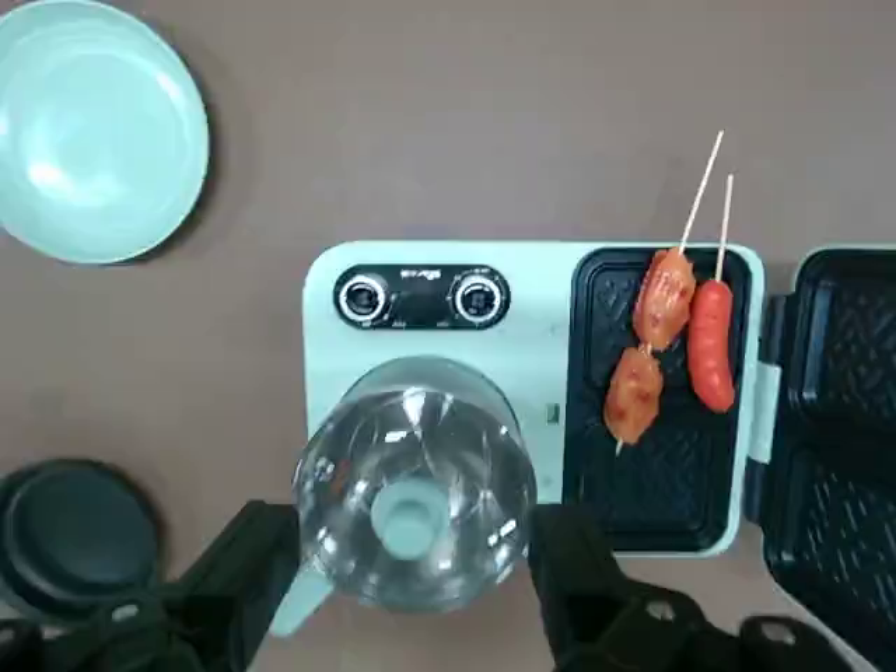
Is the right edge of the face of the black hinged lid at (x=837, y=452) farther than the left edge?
no
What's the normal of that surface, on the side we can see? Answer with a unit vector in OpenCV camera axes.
[-0.98, 0.03, -0.22]
